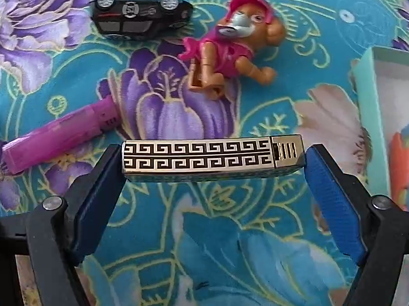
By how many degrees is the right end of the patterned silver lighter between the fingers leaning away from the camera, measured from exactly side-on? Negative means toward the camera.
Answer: 7
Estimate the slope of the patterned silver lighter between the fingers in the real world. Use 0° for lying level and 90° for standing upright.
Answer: 1°
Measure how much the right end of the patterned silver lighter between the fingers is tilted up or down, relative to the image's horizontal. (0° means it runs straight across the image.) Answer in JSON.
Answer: {"direction": "up", "degrees": 3}
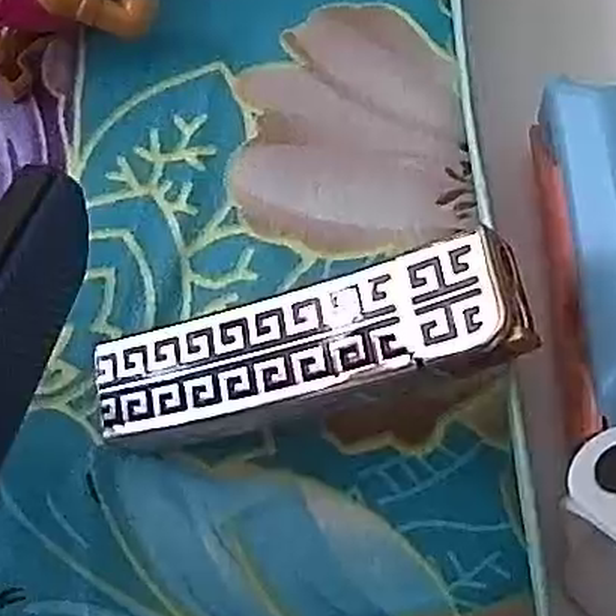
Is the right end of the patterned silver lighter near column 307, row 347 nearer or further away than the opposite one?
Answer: nearer
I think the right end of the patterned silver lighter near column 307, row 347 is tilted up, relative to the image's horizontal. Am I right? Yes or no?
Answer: yes
